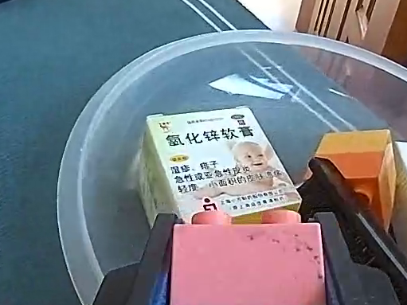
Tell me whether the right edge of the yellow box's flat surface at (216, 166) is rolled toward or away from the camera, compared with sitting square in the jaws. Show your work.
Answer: Normal (right, down, forward): x=0.15, y=-0.65, z=-0.75
Line between the fingertips: x=1.00, y=0.01, z=-0.06
Result: Away
